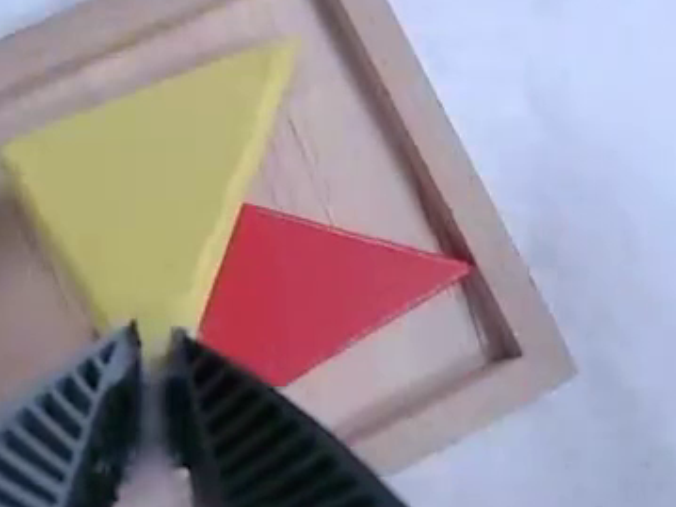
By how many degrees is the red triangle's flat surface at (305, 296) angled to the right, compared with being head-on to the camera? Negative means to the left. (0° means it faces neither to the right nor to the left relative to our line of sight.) 13
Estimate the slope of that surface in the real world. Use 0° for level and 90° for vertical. 3°
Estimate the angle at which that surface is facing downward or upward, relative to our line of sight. upward by 2°
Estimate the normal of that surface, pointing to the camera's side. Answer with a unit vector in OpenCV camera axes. (0.26, -0.09, -0.96)
